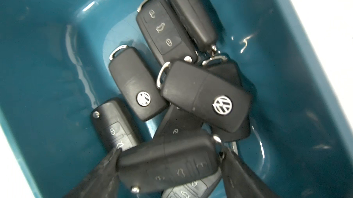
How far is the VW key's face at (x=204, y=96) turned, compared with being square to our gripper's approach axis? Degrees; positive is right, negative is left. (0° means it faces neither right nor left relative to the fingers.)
-7
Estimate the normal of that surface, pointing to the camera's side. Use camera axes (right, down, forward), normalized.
x=-0.07, y=0.12, z=-0.99
